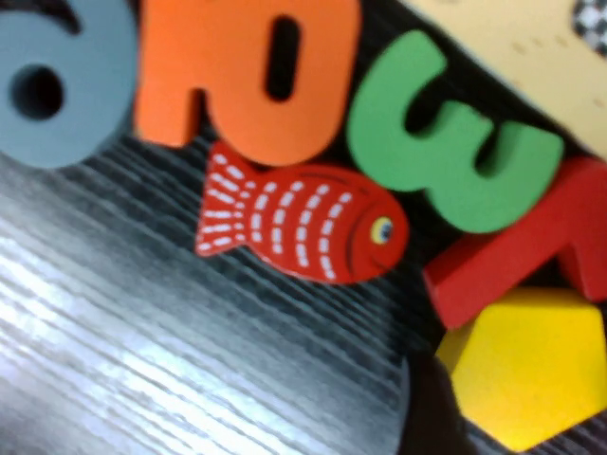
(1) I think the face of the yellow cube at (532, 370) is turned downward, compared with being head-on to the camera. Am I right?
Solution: yes
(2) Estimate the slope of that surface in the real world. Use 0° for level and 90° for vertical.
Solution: 4 degrees
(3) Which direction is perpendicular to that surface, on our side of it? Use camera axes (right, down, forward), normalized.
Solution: [0.02, 0.23, -0.97]
